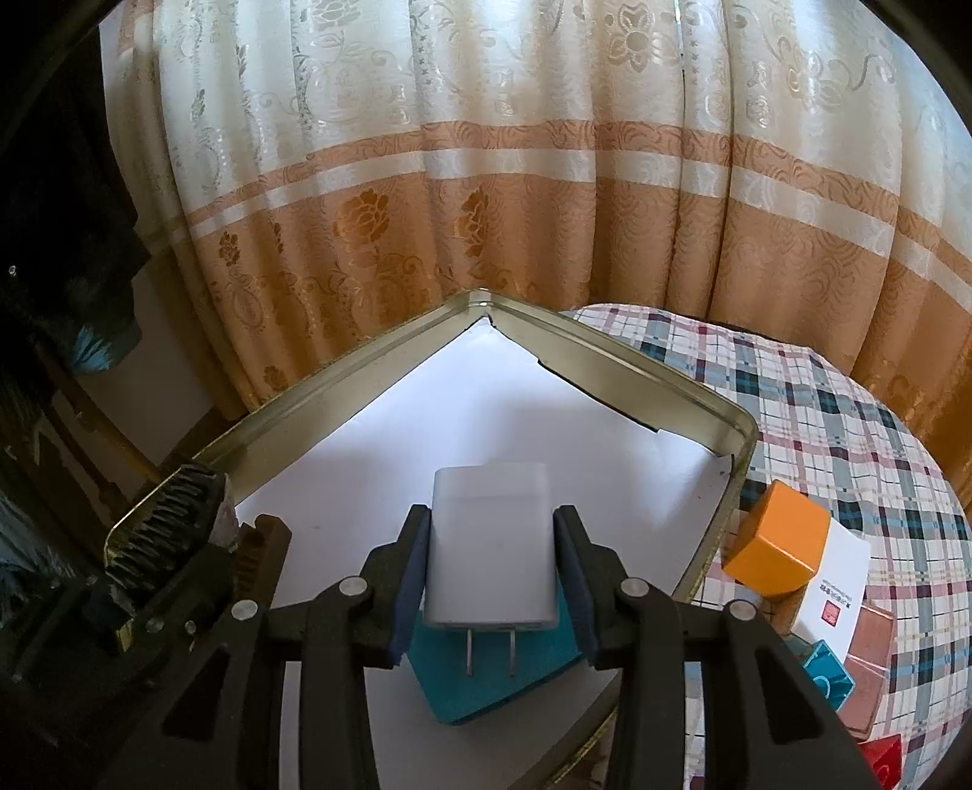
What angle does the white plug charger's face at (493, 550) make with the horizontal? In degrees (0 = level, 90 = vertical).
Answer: 11°
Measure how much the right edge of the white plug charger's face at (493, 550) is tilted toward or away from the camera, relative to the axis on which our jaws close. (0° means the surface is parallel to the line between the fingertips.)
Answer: Toward the camera by 7°
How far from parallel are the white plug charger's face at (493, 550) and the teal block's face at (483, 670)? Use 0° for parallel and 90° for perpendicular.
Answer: 11°
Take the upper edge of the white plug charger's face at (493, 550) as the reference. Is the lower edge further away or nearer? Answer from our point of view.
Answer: Nearer
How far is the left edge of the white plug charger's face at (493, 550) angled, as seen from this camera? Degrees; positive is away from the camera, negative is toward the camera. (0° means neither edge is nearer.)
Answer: 6
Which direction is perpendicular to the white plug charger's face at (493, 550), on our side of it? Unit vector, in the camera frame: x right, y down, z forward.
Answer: [-0.12, -0.62, -0.78]
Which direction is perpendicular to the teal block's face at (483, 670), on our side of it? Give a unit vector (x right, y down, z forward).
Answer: [-0.07, -0.76, -0.65]
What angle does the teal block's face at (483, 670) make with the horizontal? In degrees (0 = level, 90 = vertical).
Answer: 3°
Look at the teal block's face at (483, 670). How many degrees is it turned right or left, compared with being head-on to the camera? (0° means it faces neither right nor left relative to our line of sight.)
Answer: Left by 5°
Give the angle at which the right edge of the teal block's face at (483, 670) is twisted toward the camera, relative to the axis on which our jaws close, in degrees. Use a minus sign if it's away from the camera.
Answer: 4
